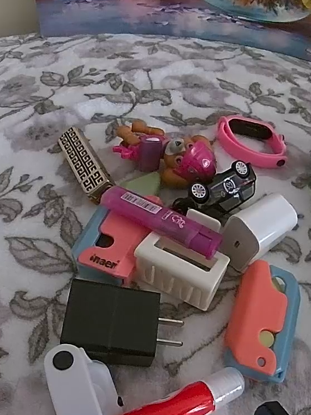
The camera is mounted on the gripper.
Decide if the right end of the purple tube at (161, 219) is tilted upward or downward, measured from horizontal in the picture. Down.
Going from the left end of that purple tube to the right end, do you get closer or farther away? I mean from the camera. Closer.
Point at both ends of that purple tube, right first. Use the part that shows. (218, 248) and (103, 193)
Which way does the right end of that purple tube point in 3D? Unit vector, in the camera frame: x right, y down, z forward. (0.85, 0.39, -0.35)
